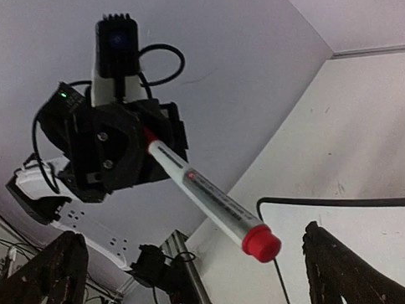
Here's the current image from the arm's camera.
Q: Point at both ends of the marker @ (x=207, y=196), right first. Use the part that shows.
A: (x=276, y=255) and (x=141, y=134)
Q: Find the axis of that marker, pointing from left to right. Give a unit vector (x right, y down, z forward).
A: (0.50, 0.35, -0.79)
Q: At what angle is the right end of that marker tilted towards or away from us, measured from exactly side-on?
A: Towards us by 52°
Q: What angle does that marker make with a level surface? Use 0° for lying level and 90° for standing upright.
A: 18°
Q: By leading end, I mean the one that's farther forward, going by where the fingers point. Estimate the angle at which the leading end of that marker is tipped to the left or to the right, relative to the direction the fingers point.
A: To the left by 29°
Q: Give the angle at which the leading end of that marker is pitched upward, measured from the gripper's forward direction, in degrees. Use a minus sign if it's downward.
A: -12
